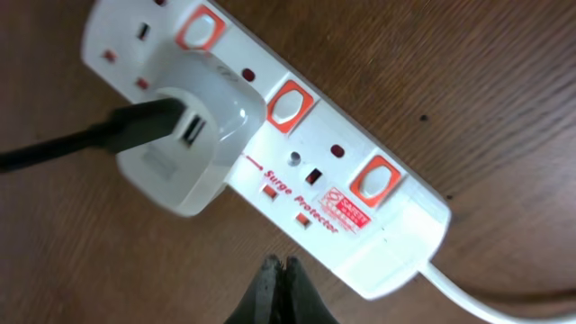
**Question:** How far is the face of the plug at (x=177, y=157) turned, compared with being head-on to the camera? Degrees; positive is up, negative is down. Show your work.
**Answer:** Normal (right, down, forward): (-0.20, 0.31, -0.93)
Result: -20

